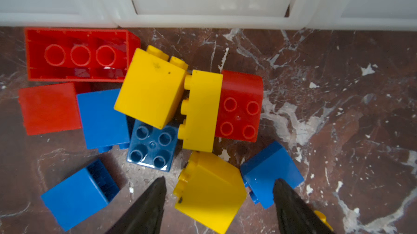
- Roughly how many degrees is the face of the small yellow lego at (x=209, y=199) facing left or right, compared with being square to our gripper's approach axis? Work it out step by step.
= Normal (right, down, forward): [-0.02, 0.20, -0.98]
Fingers: [0.04, -0.56, 0.83]
Result: right by 2°
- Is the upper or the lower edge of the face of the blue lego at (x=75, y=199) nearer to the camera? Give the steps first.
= Normal (right, down, forward): [-0.02, 0.20, -0.98]
Result: the upper edge
